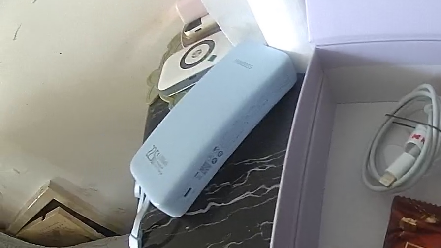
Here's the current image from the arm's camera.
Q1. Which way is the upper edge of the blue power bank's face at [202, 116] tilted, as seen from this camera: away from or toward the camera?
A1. Away from the camera

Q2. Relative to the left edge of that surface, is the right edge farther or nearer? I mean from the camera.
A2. Nearer

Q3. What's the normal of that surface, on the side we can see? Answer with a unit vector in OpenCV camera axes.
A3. x=-0.46, y=-0.56, z=-0.68

